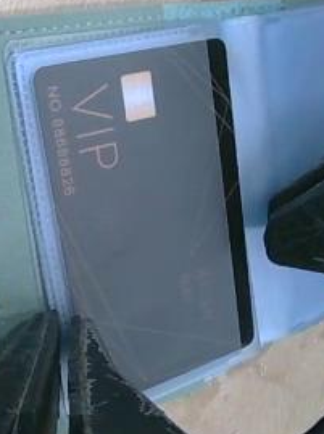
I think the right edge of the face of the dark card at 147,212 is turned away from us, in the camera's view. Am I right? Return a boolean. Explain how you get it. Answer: Normal (right, down, forward): (0.56, 0.15, -0.82)
Result: true
